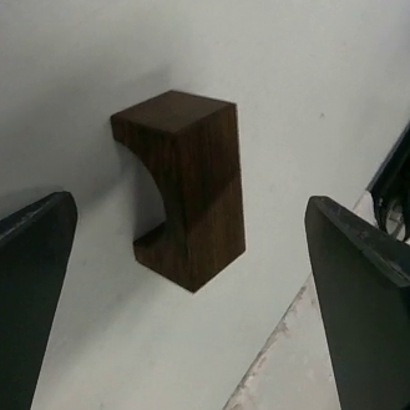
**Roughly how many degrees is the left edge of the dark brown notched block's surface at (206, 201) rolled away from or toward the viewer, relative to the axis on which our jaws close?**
toward the viewer by 48 degrees

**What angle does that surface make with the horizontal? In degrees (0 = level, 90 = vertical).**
1 degree

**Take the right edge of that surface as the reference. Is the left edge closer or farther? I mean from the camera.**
closer

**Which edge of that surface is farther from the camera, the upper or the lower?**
the lower edge

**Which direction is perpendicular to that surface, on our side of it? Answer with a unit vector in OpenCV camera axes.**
[0.74, 0.29, -0.61]

